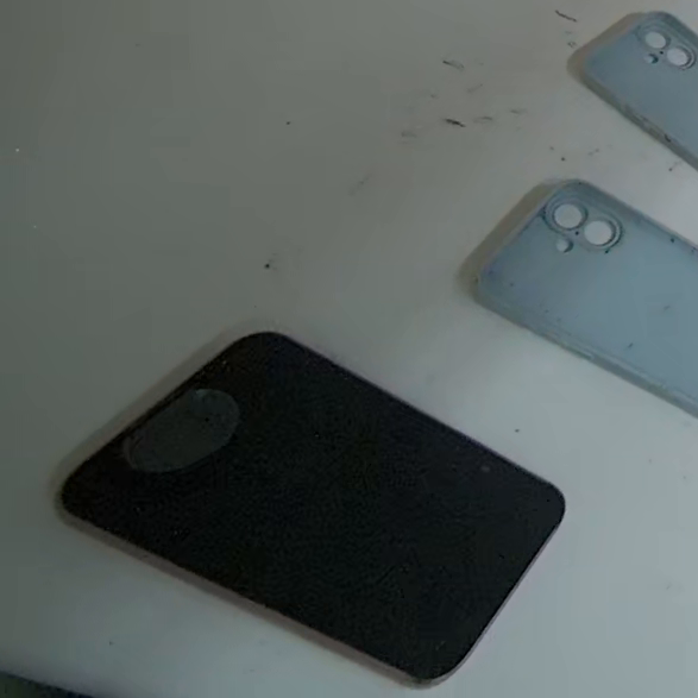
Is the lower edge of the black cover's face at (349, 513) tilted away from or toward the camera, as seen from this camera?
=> Toward the camera
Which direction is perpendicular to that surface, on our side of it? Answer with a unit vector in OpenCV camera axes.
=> x=0.09, y=-0.40, z=-0.91
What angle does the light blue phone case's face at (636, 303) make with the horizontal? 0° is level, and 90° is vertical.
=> 1 degree
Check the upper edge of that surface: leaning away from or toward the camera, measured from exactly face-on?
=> Away from the camera
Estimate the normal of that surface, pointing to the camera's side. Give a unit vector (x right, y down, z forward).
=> x=0.09, y=-0.43, z=-0.90
